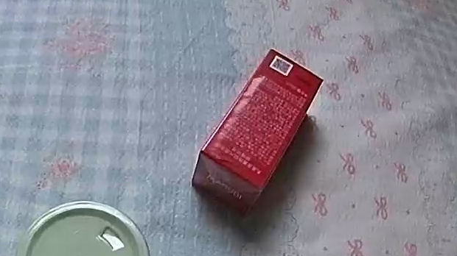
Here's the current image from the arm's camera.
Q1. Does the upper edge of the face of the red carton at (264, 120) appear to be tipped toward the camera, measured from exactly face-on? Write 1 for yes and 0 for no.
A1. 0

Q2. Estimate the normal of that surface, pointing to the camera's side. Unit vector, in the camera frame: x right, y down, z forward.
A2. [0.21, -0.51, -0.83]

